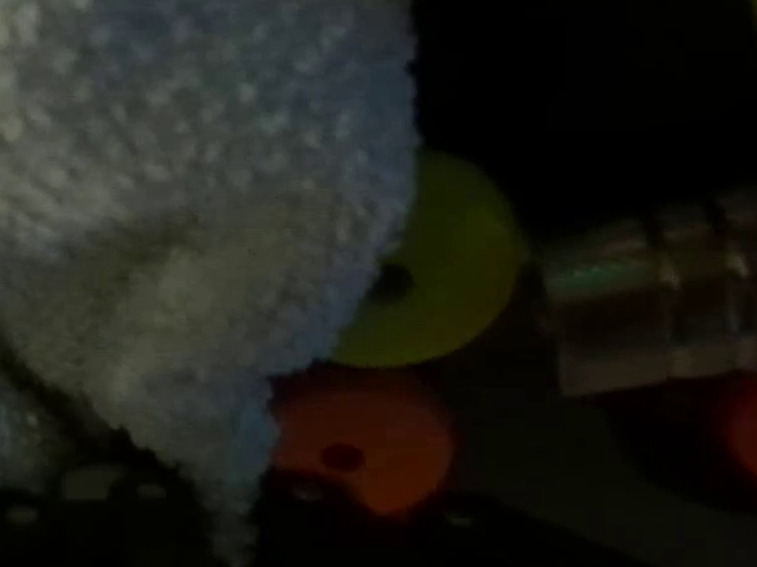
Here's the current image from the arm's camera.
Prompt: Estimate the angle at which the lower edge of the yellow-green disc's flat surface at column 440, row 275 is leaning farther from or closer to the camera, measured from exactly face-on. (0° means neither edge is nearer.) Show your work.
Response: Normal (right, down, forward): (0.11, 0.59, -0.80)
Result: 36° farther

